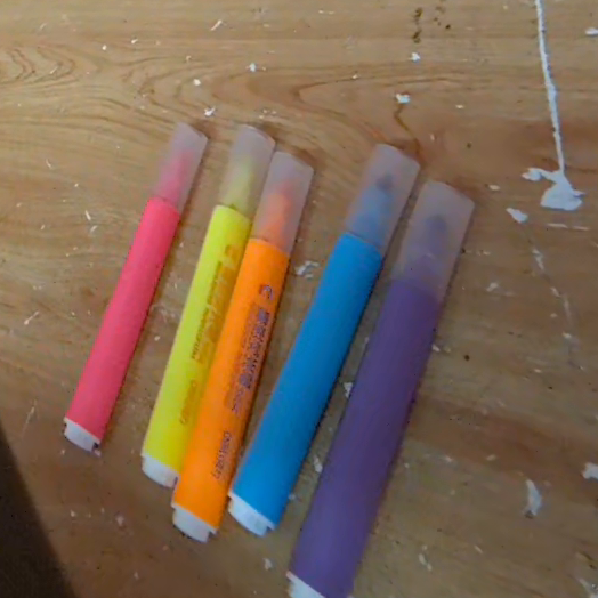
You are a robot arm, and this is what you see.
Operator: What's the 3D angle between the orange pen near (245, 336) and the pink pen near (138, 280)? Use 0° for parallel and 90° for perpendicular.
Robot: 3 degrees
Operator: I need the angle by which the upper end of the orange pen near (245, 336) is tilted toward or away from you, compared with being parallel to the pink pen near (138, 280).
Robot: away by 2 degrees
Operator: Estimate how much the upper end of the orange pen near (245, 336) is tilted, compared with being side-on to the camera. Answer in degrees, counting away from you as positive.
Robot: 12
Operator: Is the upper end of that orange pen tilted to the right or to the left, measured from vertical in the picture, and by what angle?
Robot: right by 15 degrees
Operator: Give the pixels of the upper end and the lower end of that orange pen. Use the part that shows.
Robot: (294, 156) and (190, 536)
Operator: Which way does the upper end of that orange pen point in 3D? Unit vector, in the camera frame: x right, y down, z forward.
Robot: x=0.31, y=-0.91, z=0.26
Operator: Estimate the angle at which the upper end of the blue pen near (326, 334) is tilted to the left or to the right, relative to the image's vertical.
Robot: right by 22 degrees
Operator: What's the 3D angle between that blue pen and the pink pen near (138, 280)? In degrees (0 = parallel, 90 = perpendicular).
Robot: 6 degrees
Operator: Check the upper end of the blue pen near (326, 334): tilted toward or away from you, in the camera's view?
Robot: away
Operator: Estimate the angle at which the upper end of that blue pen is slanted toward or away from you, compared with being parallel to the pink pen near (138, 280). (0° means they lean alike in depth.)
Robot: toward by 2 degrees
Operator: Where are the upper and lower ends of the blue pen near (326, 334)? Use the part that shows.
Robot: (400, 151) and (246, 529)
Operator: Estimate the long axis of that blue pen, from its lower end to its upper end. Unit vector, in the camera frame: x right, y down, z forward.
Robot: x=0.44, y=-0.88, z=0.19
